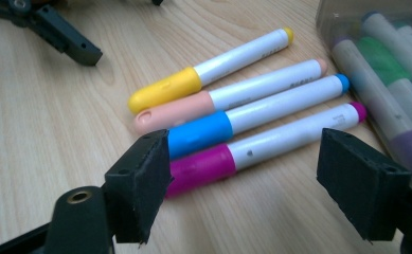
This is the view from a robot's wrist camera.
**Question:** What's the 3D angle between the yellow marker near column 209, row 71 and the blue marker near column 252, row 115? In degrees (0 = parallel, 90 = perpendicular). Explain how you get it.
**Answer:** Ends: right column 293, row 33; left column 129, row 108
Axis, left to right (right, down, forward): x=0.83, y=-0.47, z=0.30
Other ends: right column 348, row 80; left column 166, row 147
Other axis, left to right: x=0.92, y=-0.33, z=0.19
Result: 11°.

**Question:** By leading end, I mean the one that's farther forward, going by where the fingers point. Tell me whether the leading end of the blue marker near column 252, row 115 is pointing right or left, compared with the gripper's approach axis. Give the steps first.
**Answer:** Ends: right column 348, row 80; left column 166, row 147
Axis, left to right (right, down, forward): x=0.92, y=-0.33, z=0.19
Fingers: x=0.07, y=-0.31, z=0.95
Result: Right.

